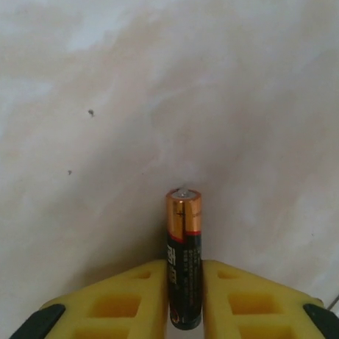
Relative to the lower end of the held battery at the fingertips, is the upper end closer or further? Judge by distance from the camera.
Closer

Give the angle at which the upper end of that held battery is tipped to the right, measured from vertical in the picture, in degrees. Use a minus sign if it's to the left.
-1

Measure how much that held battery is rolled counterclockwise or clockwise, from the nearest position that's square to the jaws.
0°

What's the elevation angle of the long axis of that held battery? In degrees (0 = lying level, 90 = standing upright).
1°

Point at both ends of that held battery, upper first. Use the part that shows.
[184, 187] and [185, 329]

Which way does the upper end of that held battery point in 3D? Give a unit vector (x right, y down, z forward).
[-0.02, -0.97, -0.25]

